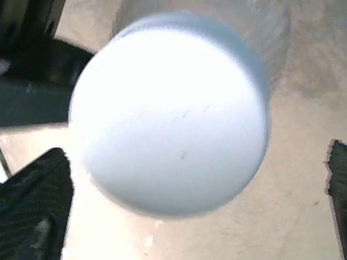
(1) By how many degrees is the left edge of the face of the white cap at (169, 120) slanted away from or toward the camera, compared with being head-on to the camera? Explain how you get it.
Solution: Normal (right, down, forward): [-0.11, 0.39, -0.91]
Result: away by 7°
